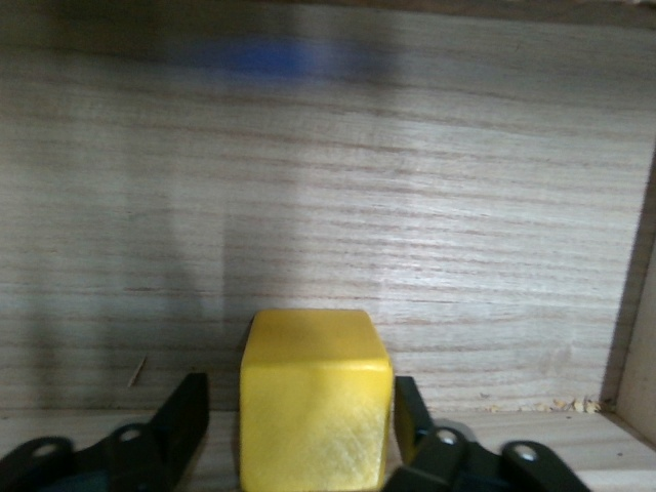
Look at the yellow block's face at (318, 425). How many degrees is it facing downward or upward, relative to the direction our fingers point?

2 degrees down.

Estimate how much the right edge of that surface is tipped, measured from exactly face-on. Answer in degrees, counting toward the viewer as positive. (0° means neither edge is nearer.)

-4

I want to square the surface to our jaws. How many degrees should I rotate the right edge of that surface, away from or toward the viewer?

Turn it 5 degrees toward the viewer.

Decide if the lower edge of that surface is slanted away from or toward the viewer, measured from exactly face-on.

Away.

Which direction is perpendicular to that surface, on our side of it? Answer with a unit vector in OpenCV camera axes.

x=0.08, y=0.15, z=-0.98

